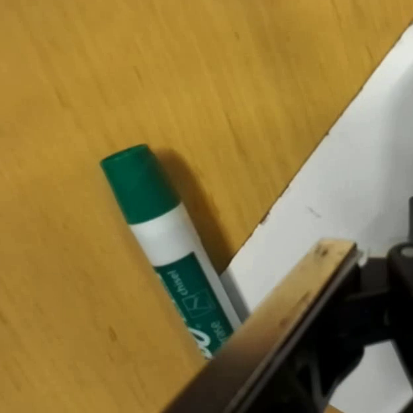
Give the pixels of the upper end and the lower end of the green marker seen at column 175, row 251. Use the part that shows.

column 122, row 150 and column 226, row 348

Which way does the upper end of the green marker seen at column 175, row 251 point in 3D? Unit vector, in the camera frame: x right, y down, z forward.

[-0.40, -0.89, -0.22]

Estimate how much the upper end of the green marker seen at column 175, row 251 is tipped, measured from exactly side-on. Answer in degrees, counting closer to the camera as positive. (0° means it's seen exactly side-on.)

16

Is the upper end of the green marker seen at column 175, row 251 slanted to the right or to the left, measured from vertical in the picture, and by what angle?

Left by 28°

